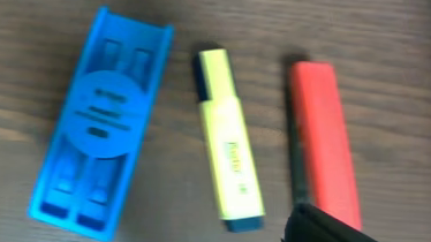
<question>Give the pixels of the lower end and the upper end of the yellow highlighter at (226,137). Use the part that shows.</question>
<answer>(244,231) and (209,49)</answer>
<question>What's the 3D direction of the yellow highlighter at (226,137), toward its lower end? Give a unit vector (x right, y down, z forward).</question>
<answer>[0.17, 0.98, -0.09]</answer>
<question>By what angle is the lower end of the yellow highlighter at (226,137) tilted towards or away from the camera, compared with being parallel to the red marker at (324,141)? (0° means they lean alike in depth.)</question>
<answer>away by 12 degrees</answer>
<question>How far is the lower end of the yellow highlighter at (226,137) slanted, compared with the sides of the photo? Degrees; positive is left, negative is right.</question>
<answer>-11</answer>
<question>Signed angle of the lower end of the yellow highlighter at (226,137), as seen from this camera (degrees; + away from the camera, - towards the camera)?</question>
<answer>-3</answer>
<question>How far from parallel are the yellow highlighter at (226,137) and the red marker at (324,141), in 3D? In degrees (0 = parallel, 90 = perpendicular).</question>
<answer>13 degrees</answer>
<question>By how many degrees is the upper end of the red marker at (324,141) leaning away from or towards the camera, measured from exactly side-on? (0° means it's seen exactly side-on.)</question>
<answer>away by 13 degrees</answer>
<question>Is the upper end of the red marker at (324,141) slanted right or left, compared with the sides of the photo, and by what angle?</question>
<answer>left by 11 degrees</answer>
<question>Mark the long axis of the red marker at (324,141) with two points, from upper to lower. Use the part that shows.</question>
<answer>(308,60) and (340,229)</answer>
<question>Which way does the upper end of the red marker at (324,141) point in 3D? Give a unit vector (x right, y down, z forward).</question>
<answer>[-0.07, -0.95, 0.29]</answer>
